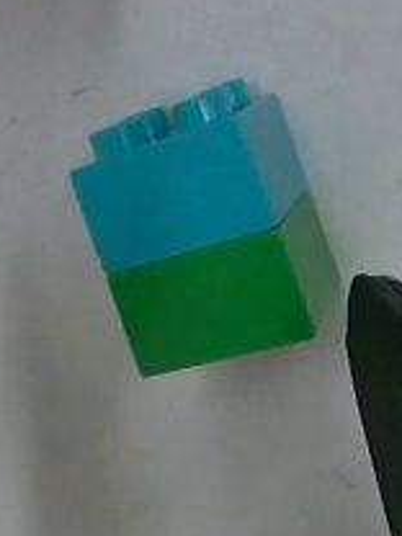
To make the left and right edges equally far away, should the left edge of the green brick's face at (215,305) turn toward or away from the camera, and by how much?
Turn it toward the camera by 14 degrees.
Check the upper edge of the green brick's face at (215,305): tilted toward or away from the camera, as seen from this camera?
Toward.
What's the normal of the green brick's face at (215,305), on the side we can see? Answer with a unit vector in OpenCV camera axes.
x=-0.23, y=0.29, z=-0.93
